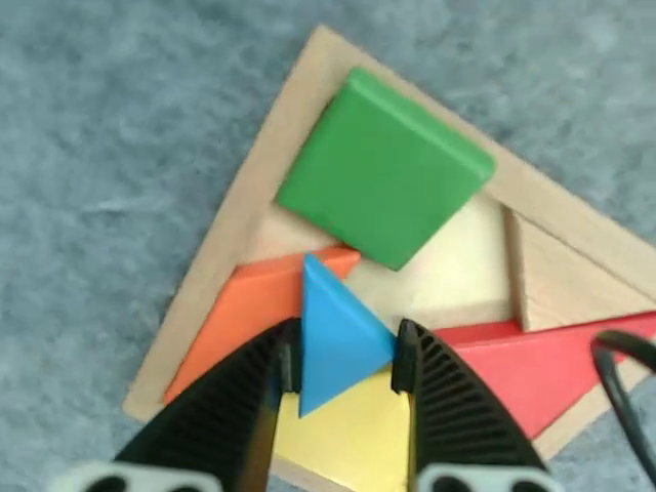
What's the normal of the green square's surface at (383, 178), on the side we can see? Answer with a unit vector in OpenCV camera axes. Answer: [-0.15, 0.63, -0.76]
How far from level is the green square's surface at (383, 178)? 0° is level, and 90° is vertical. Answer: 15 deg.
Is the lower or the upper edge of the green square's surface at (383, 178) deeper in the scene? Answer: Lower.
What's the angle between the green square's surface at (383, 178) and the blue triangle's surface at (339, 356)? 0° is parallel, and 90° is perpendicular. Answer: 21 deg.
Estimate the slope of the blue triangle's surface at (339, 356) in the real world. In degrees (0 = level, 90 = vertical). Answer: 8 deg.
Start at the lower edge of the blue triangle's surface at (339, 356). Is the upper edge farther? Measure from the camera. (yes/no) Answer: No.
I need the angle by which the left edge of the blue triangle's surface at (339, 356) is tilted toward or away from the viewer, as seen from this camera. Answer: 2 deg away.
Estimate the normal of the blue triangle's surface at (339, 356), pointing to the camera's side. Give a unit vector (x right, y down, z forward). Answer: [-0.06, 0.33, -0.94]
